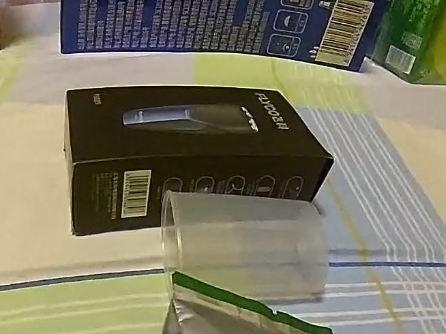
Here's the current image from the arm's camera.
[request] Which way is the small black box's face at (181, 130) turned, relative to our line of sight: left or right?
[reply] right
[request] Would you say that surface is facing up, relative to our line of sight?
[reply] yep
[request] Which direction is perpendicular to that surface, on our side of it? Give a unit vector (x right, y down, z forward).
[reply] [0.18, -0.80, -0.57]
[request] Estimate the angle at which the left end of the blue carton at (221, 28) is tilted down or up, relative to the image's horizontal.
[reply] 2 deg up
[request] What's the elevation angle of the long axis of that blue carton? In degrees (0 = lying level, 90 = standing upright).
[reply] 3 deg
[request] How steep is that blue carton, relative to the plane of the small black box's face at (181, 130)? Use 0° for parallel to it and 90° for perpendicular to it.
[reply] 3 deg
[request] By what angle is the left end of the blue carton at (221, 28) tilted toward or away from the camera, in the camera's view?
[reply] 14 deg toward
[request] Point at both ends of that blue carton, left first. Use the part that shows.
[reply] (61, 35) and (381, 46)
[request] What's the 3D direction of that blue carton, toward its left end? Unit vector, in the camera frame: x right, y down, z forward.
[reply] [-0.97, 0.02, -0.23]
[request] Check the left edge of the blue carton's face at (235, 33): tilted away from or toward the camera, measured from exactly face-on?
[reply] toward
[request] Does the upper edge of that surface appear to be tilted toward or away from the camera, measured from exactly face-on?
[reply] toward
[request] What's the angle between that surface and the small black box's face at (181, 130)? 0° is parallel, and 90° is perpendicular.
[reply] 88 deg
